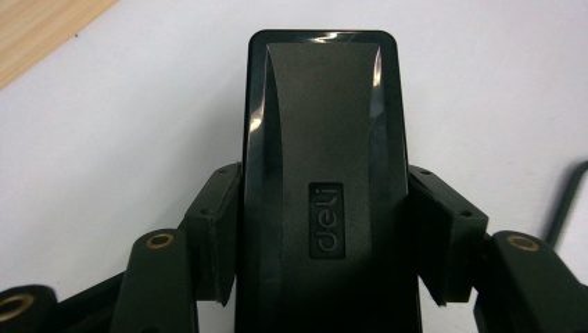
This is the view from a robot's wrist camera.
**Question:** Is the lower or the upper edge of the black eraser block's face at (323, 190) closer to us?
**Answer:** the lower edge

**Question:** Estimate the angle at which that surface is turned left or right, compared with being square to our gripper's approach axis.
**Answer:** 1° right

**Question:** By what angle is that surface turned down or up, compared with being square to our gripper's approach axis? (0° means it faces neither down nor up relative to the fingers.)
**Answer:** 34° up

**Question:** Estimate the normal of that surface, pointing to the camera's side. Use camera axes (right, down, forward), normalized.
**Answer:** x=0.01, y=-0.29, z=-0.96

